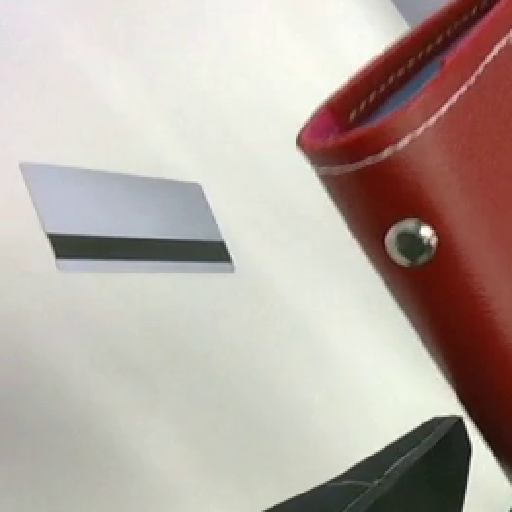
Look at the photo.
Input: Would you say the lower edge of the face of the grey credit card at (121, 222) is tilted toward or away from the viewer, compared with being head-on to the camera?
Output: toward
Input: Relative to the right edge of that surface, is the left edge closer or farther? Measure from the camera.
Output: closer
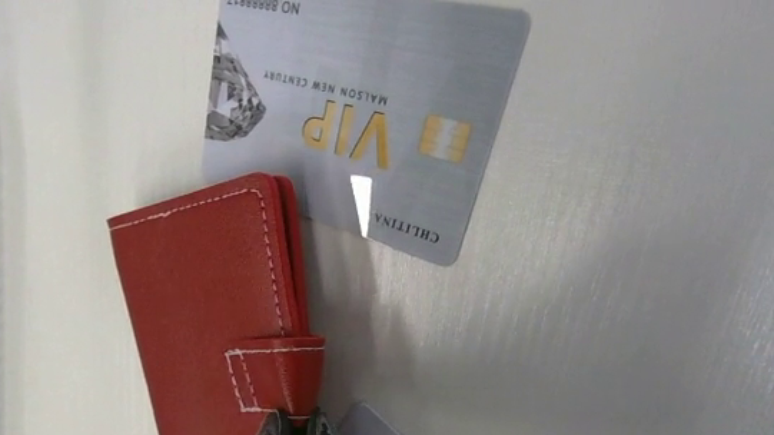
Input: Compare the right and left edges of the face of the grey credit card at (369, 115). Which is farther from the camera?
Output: left
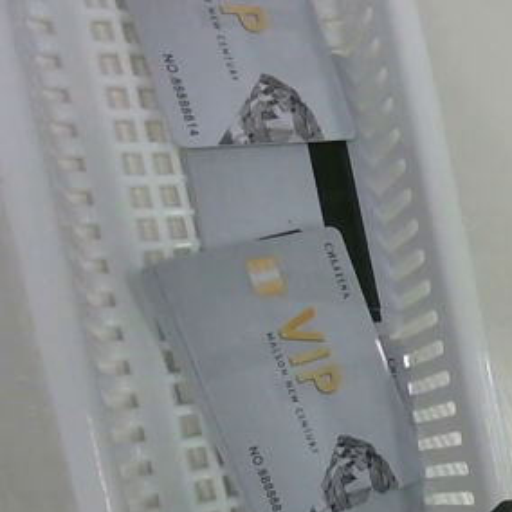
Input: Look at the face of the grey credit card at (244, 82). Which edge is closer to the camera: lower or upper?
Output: lower
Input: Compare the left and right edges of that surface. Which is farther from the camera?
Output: right
